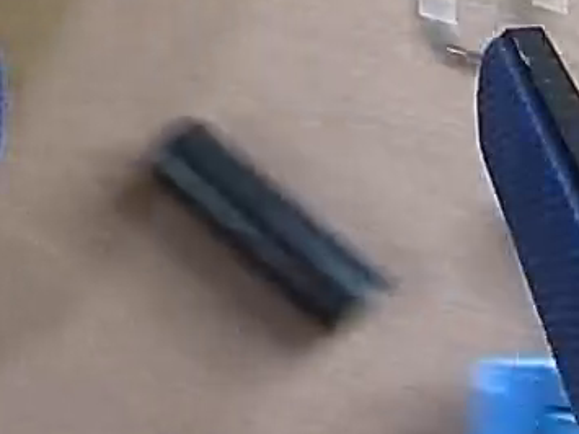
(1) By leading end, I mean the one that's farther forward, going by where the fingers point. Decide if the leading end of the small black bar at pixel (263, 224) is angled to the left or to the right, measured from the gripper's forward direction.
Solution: Left
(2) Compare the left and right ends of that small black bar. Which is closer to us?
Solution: Right
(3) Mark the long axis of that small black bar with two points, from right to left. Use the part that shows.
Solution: (368, 312) and (161, 134)
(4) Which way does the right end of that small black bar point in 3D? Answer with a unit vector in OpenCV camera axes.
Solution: [0.74, 0.65, -0.16]
